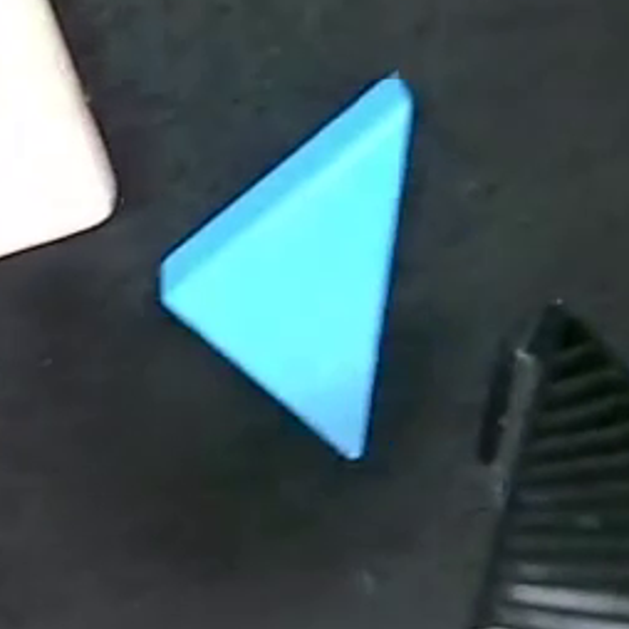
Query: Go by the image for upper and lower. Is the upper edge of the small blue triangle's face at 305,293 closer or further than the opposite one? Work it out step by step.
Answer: Normal (right, down, forward): [0.11, 0.54, -0.84]
Result: Closer.
